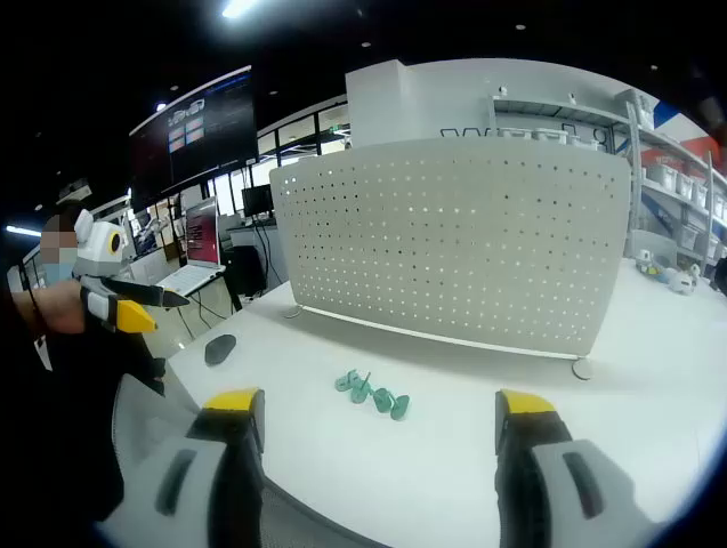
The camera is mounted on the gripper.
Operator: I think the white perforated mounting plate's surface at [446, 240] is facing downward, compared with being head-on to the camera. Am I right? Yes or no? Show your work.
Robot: Normal (right, down, forward): [-0.50, 0.40, -0.77]
Result: yes
